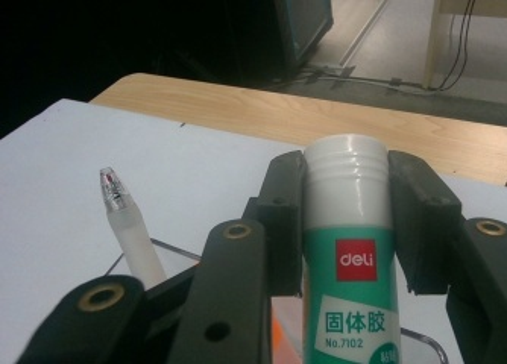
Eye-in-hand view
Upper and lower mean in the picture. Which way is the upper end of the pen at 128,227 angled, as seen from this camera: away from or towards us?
Towards.
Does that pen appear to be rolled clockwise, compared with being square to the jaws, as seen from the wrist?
No.
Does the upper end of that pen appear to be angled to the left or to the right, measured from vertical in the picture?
Left.
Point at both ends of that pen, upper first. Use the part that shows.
103,168 and 153,285
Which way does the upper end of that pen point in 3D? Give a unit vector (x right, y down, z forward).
[-0.26, -0.93, -0.25]
